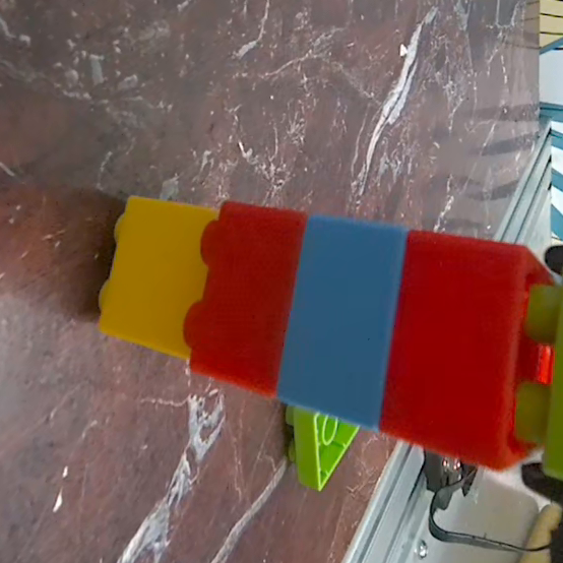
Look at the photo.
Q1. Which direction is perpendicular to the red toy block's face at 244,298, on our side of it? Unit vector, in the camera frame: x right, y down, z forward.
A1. (-0.47, -0.11, -0.88)

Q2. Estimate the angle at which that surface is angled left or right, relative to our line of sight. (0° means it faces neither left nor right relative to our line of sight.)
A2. Left by 31°.

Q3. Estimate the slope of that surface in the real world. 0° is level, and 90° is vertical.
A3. 89°.

